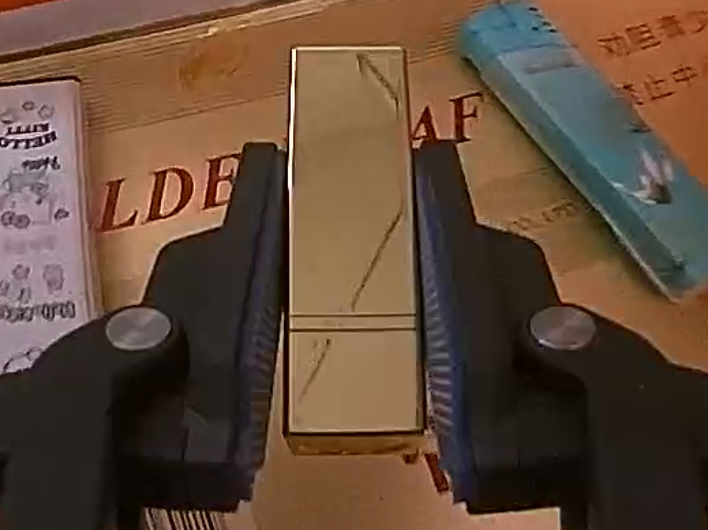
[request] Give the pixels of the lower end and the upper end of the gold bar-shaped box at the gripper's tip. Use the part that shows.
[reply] (353,453) and (349,47)
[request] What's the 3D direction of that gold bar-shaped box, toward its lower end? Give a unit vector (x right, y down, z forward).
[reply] x=0.01, y=0.97, z=-0.26
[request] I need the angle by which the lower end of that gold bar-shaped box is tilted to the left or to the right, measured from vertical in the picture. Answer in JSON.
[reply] {"direction": "right", "degrees": 1}
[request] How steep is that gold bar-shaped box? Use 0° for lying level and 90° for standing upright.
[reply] 1°.
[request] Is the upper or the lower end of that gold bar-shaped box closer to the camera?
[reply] Lower.
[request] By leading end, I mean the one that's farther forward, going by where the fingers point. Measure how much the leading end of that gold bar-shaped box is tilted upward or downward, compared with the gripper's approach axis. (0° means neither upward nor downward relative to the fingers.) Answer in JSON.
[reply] {"direction": "up", "degrees": 38}
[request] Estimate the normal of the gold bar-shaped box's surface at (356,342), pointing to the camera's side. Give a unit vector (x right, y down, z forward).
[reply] x=0.08, y=-0.19, z=-0.98
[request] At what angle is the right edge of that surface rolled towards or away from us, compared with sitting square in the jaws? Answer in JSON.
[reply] {"direction": "away", "degrees": 3}
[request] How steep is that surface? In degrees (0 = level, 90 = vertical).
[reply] 5°.
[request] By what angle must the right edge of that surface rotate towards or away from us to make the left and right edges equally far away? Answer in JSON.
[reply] {"turn": "towards", "degrees": 5}
